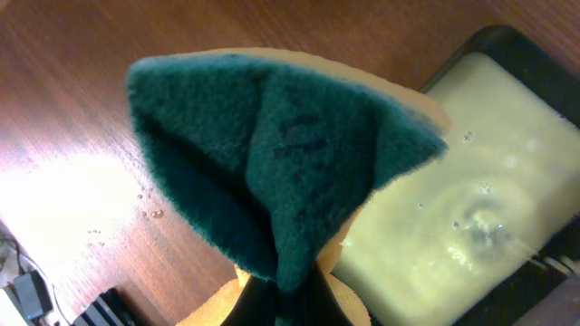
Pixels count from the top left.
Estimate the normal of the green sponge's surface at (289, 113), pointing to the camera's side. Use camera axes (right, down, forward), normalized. [-0.01, 0.25, -0.97]
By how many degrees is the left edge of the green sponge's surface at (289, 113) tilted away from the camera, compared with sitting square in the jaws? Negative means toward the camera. 0
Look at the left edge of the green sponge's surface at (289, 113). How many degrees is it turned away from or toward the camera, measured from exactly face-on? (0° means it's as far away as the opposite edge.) 0 degrees
